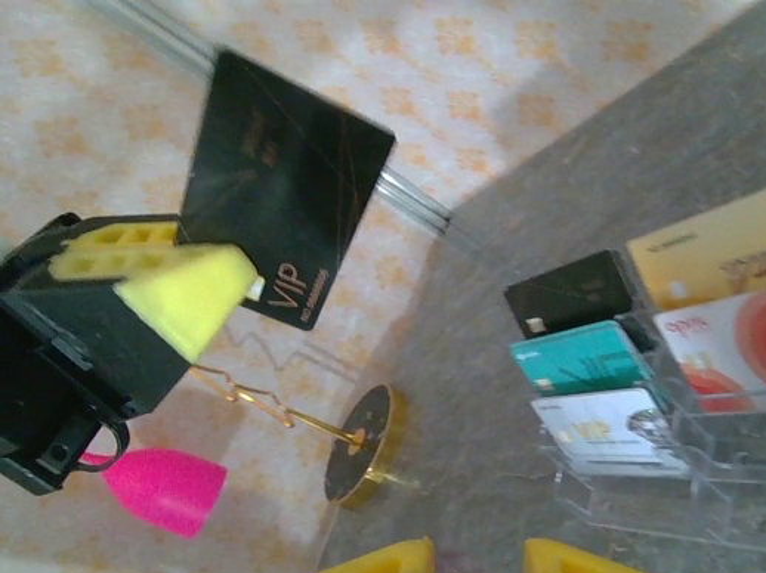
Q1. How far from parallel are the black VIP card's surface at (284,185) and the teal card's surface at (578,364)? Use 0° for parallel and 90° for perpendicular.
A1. 39°.

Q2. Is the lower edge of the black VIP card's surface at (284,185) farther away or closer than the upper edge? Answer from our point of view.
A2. Farther away.

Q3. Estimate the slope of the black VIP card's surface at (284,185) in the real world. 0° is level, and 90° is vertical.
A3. 86°.

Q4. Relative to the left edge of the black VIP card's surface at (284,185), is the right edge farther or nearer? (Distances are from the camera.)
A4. Nearer.

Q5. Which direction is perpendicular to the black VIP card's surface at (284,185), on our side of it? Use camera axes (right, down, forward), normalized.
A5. (-0.15, 0.56, -0.81)

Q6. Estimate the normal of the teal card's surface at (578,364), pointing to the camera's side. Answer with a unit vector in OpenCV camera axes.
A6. (-0.72, 0.52, -0.47)

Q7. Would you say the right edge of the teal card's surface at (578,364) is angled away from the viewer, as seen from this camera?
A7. No.

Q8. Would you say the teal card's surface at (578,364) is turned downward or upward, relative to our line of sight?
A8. Downward.

